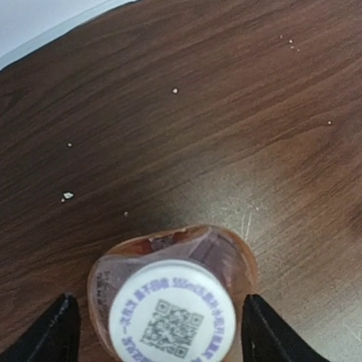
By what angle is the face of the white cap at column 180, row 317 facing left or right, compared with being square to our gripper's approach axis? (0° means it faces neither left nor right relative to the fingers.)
right by 5°
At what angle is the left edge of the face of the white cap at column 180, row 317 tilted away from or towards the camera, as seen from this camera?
towards the camera by 7°
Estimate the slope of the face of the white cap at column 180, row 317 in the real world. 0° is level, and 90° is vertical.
8°
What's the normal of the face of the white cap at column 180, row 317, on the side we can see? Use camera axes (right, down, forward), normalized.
(0.13, -0.19, -0.97)
